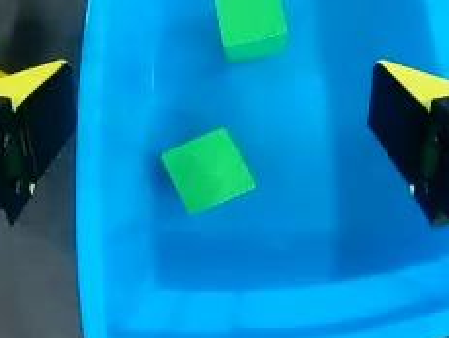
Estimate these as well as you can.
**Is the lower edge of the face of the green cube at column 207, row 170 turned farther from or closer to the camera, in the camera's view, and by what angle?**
0 deg

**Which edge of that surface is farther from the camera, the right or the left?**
the left edge

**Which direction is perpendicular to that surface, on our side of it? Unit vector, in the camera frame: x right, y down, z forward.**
[-0.11, 0.00, -0.99]

